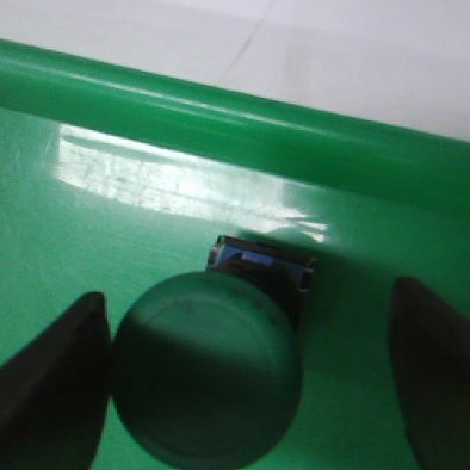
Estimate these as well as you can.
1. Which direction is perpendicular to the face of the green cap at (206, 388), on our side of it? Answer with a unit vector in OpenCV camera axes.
(-0.15, 0.00, -0.99)
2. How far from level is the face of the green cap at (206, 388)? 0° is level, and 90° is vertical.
5 degrees
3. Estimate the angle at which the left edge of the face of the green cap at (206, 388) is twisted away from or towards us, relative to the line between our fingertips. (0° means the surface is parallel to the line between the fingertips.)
7 degrees away
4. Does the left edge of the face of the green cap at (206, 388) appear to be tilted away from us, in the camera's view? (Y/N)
Y
